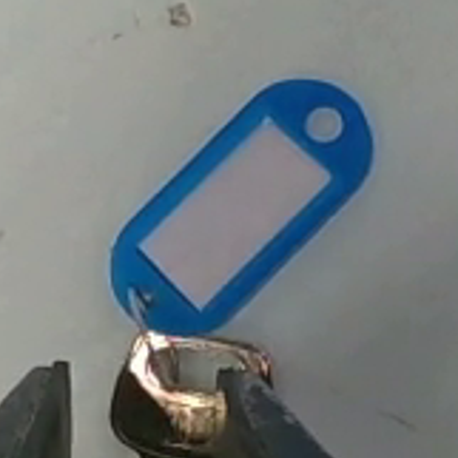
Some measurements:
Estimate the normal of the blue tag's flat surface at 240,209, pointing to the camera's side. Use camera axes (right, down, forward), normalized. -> x=-0.09, y=-0.17, z=-0.98
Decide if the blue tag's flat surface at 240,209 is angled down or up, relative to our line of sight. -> up
